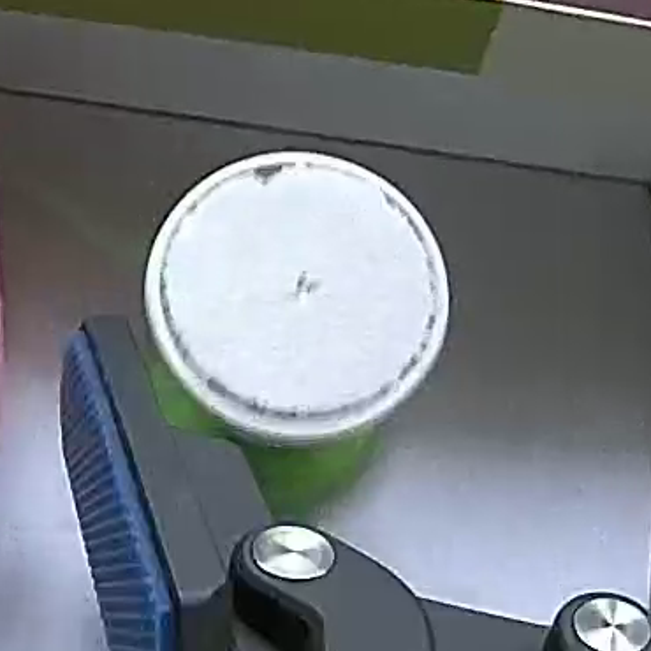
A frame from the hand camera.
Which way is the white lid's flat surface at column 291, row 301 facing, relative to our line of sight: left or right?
right
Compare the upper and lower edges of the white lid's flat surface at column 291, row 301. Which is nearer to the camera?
lower
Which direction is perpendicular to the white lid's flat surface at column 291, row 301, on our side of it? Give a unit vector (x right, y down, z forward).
x=0.16, y=-0.39, z=-0.91
